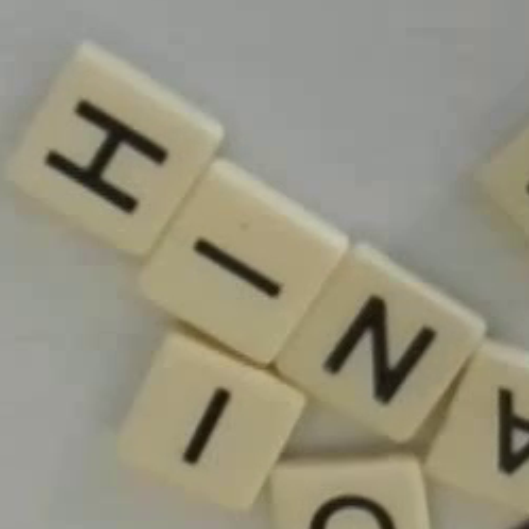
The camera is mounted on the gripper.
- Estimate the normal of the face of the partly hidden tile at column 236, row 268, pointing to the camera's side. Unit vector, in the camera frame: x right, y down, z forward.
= [-0.17, 0.32, -0.93]
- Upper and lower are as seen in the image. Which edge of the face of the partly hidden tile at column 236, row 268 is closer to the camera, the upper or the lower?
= the upper edge
